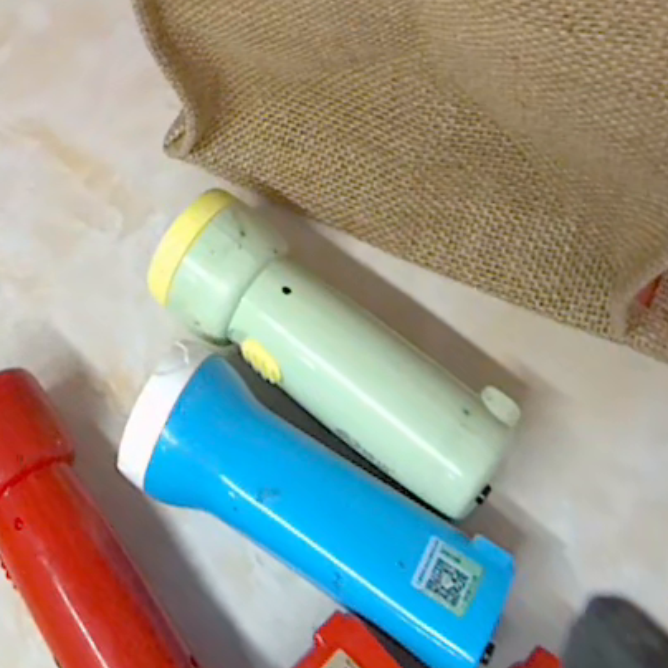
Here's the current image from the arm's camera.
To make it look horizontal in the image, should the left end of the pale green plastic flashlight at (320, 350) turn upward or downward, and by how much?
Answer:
turn it 39 degrees down
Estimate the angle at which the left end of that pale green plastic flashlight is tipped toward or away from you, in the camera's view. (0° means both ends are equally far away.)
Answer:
9 degrees away
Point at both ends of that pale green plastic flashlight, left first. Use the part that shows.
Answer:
(168, 228) and (491, 487)
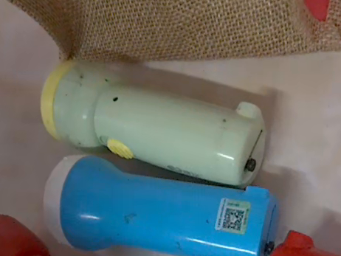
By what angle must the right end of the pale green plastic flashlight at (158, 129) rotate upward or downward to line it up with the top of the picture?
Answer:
turn it 18 degrees up
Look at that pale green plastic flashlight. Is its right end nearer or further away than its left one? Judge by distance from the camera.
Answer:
nearer
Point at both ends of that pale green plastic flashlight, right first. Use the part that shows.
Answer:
(261, 161) and (42, 92)
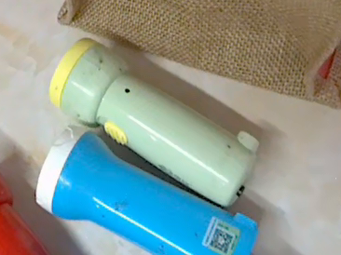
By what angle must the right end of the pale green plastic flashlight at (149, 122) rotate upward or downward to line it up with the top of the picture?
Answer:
turn it 34 degrees up
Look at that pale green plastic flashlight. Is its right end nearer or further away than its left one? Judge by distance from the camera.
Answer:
nearer
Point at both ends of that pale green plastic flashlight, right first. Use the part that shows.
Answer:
(244, 186) and (60, 62)
